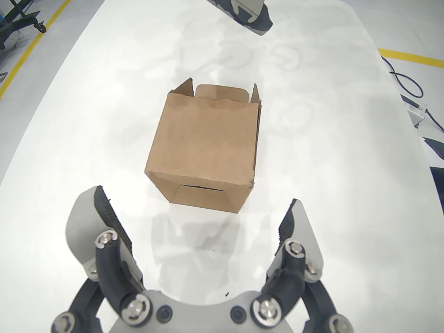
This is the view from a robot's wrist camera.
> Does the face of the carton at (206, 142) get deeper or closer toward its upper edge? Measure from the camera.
deeper
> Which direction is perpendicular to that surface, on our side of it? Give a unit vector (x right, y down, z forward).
[0.06, -0.46, -0.88]
